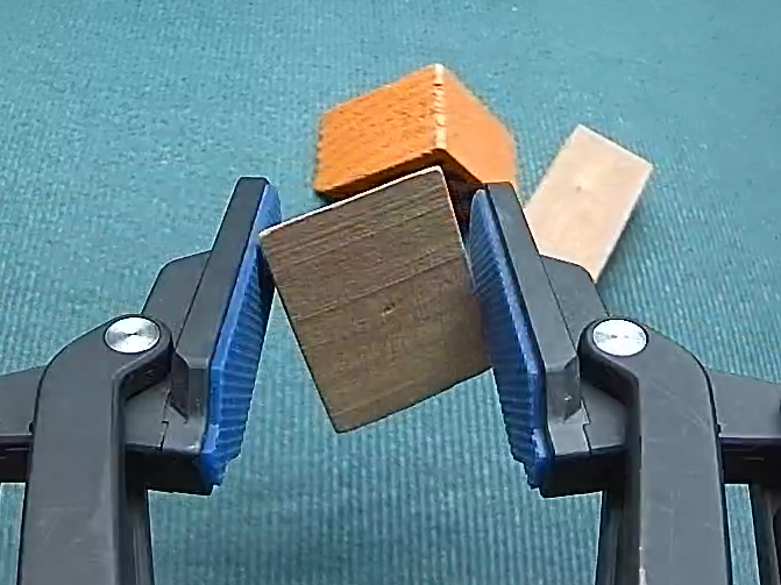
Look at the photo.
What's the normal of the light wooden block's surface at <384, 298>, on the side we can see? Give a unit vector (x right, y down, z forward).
x=0.19, y=0.29, z=-0.94
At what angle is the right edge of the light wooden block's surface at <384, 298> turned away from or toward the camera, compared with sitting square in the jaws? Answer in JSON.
{"direction": "away", "degrees": 8}
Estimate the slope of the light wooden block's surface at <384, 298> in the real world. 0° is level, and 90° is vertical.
40 degrees
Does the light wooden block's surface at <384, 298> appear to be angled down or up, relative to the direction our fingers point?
up
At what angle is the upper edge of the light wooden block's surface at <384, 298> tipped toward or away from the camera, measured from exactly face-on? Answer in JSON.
{"direction": "toward", "degrees": 18}
